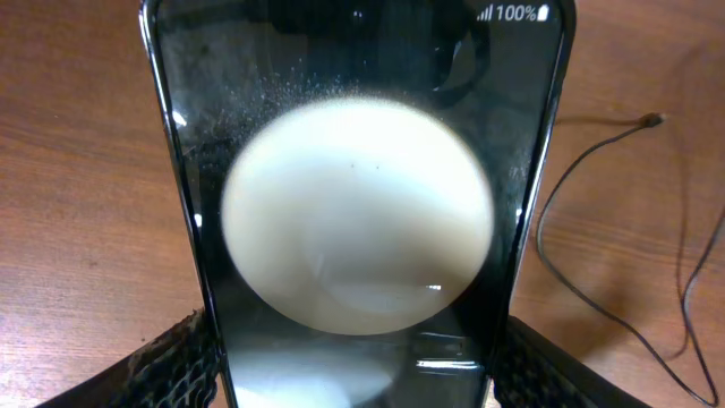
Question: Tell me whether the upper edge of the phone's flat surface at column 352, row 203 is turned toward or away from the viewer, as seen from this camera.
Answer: toward the viewer

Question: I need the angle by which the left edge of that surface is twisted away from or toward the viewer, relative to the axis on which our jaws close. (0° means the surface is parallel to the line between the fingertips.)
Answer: toward the viewer by 1 degree

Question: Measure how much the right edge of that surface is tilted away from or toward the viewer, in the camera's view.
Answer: toward the viewer by 1 degree

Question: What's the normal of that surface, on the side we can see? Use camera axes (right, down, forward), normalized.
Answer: [0.01, 0.37, -0.93]

